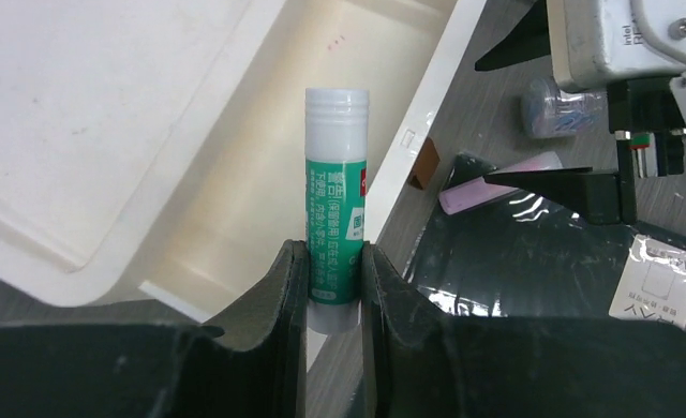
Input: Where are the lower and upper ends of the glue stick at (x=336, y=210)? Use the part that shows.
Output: (x=333, y=334) and (x=338, y=89)
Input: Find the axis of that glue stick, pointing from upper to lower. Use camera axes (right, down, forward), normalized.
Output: (-0.02, 0.96, 0.28)
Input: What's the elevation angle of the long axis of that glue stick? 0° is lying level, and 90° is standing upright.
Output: 25°
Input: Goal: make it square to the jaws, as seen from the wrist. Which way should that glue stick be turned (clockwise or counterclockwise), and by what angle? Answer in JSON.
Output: {"turn": "CCW", "degrees": 1}
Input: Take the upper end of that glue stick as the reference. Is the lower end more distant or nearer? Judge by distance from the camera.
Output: More distant
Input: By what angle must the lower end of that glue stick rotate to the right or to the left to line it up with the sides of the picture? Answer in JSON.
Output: {"turn": "right", "degrees": 1}
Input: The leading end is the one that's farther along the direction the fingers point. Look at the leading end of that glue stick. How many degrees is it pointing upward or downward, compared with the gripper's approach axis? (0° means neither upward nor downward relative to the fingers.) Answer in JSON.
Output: {"direction": "up", "degrees": 55}
